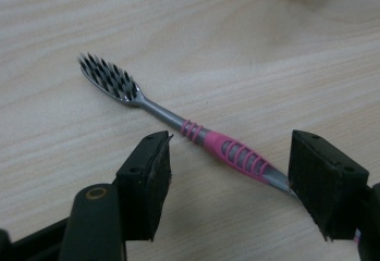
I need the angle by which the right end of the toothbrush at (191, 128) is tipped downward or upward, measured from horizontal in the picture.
30° down.
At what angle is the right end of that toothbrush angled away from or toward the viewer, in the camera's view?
12° toward.
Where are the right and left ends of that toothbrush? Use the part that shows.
(297, 190) and (76, 61)
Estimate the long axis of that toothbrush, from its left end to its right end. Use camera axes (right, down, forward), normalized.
(0.85, 0.50, -0.16)
